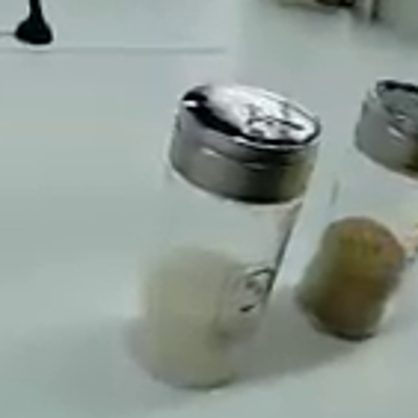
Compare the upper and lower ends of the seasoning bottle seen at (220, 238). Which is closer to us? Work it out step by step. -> Ends: lower (179, 385); upper (257, 89)
Axis, upper to lower (right, down, forward): x=-0.20, y=0.84, z=0.50
Result: The upper end
